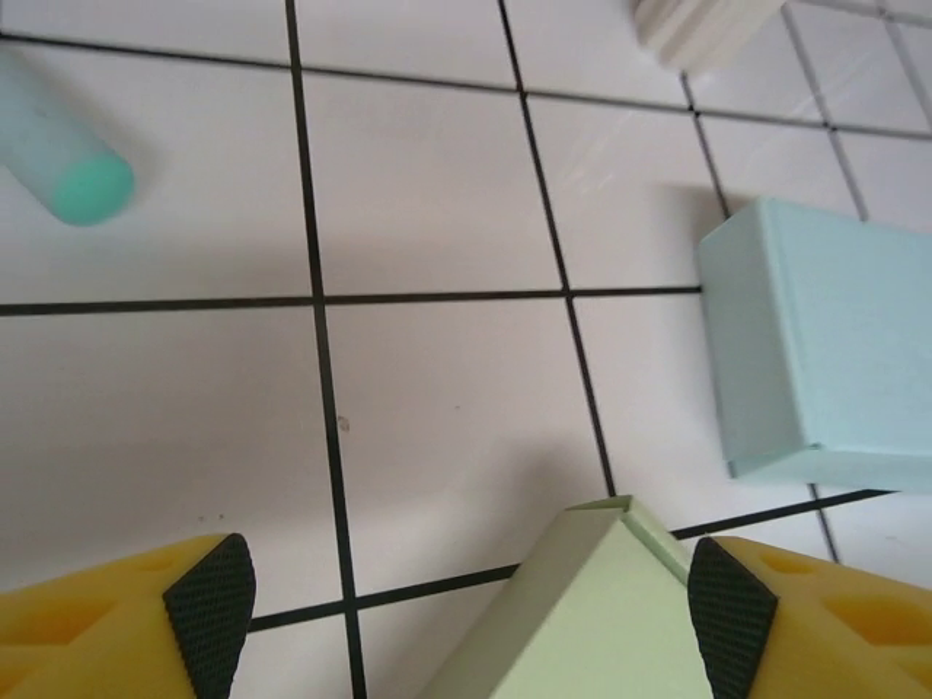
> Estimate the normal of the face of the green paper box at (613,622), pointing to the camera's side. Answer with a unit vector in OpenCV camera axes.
(0.33, -0.30, -0.90)
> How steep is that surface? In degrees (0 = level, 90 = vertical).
0°
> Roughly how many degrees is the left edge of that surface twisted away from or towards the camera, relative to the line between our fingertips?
19° towards
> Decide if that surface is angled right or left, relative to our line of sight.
Right
